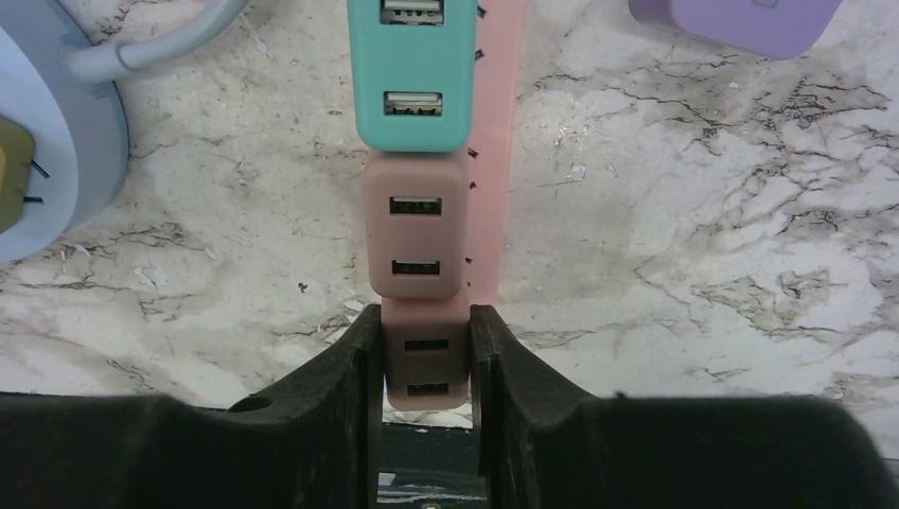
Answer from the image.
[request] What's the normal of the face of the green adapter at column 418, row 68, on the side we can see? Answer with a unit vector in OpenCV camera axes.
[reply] [0.02, 0.54, -0.84]
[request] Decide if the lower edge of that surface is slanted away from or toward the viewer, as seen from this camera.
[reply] Away
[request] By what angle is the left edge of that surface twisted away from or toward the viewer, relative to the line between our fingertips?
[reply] Toward by 1 degree
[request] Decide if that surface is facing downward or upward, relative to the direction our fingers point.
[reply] Up
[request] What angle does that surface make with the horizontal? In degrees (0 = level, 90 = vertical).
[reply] 0 degrees
